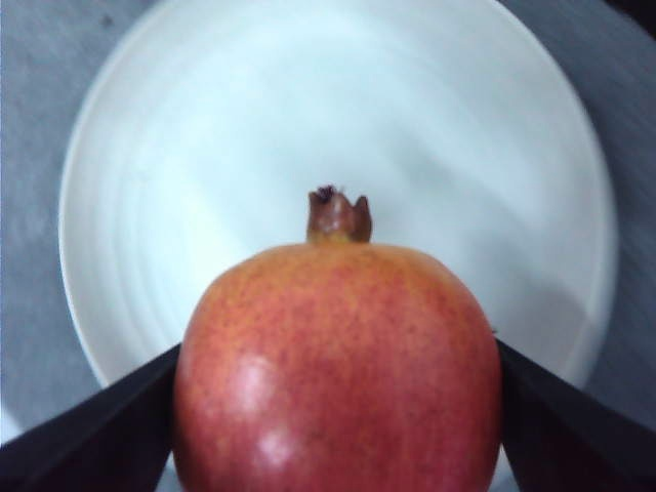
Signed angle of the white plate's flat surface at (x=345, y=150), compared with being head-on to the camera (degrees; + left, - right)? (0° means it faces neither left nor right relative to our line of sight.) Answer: 6
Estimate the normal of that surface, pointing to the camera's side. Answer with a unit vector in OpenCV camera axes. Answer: (-0.14, -0.01, -0.99)
